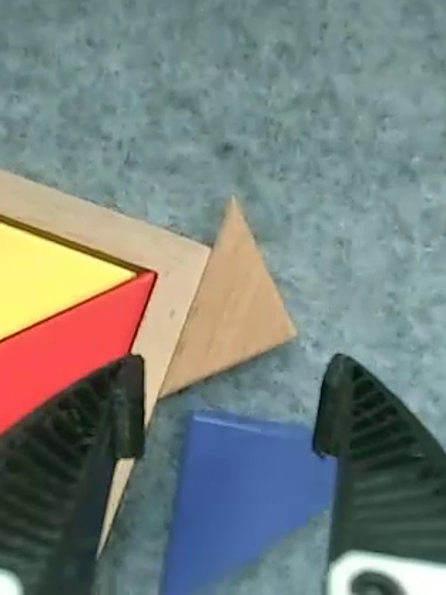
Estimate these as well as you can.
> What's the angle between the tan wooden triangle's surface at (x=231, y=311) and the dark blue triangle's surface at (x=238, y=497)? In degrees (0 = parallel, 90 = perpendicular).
1 deg.
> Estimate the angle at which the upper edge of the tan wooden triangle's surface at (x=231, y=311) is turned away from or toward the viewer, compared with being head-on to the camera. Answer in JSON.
{"direction": "toward", "degrees": 4}
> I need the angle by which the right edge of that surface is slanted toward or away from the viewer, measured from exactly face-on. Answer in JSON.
{"direction": "none", "degrees": 0}
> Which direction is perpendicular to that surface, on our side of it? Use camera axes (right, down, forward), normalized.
[-0.02, 0.05, -1.00]
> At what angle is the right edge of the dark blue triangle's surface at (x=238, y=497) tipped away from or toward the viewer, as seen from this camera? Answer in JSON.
{"direction": "none", "degrees": 0}
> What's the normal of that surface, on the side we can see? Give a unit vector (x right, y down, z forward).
[-0.02, 0.06, -1.00]
